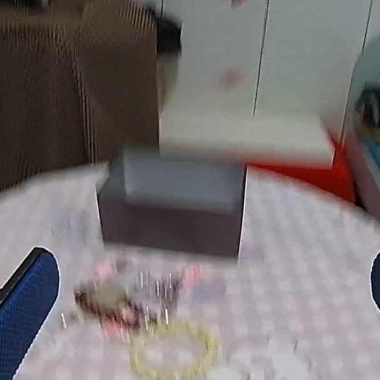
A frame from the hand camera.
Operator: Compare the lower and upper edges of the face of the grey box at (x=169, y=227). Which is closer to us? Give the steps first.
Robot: Normal (right, down, forward): (-0.15, 0.54, -0.83)
Result: The upper edge.
